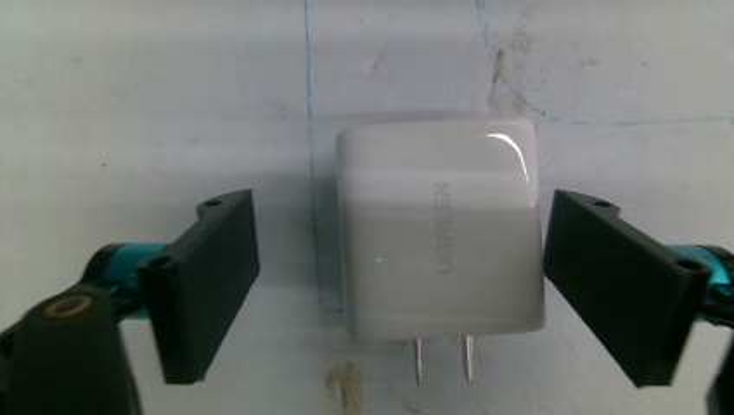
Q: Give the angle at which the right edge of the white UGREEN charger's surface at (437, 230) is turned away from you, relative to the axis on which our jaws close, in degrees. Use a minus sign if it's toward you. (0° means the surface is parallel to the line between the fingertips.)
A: -3
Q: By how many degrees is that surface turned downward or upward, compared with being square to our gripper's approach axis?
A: upward by 19°
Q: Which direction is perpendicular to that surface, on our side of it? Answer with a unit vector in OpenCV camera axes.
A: (-0.05, -0.03, -1.00)
